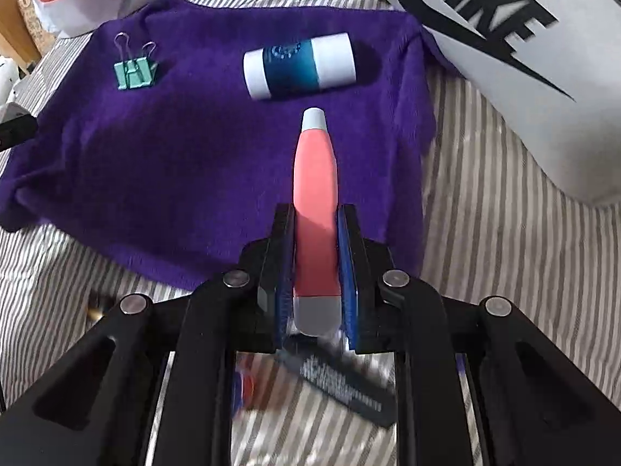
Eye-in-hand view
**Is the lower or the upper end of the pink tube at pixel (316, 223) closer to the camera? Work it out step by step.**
Ends: upper (312, 107); lower (321, 337)
Axis, lower to upper (right, down, forward): (-0.03, -0.96, 0.27)
Result: The lower end.

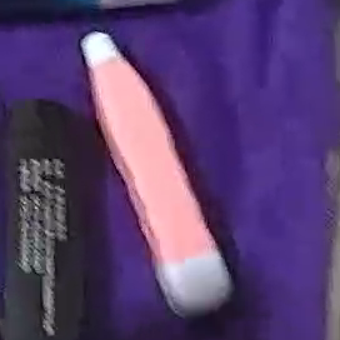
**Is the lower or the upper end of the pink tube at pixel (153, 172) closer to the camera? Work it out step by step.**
Ends: upper (94, 32); lower (205, 313)
Axis, lower to upper (right, down, forward): (-0.36, -0.84, 0.41)
Result: The lower end.

